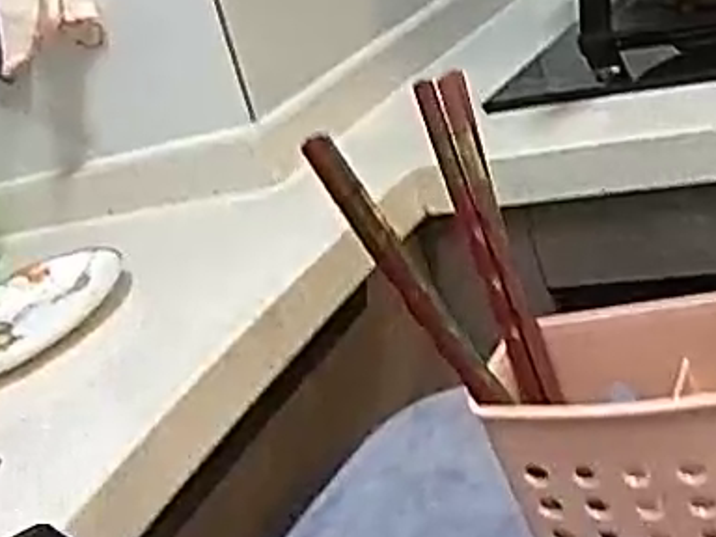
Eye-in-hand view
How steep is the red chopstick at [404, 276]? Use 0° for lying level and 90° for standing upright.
75 deg
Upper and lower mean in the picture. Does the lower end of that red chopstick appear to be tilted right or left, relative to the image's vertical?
Right
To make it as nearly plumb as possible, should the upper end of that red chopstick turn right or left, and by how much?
Turn it right by 14 deg
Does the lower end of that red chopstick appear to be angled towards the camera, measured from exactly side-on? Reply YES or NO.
NO
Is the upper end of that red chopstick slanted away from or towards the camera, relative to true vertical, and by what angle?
Away by 6 deg
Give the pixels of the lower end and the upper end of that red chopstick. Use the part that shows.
[502, 413] and [311, 136]
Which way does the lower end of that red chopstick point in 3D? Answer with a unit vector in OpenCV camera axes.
(0.57, 0.79, 0.22)
